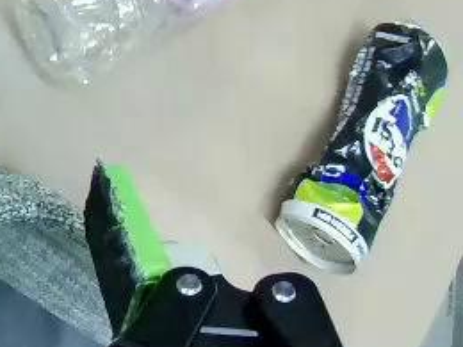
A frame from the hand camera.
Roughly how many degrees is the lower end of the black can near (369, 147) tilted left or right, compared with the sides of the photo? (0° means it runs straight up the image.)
left by 24°
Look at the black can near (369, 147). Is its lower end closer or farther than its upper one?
closer
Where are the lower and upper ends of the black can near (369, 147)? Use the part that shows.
(311, 264) and (415, 25)
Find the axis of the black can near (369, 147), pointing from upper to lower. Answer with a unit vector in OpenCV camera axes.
x=-0.48, y=0.81, z=-0.32
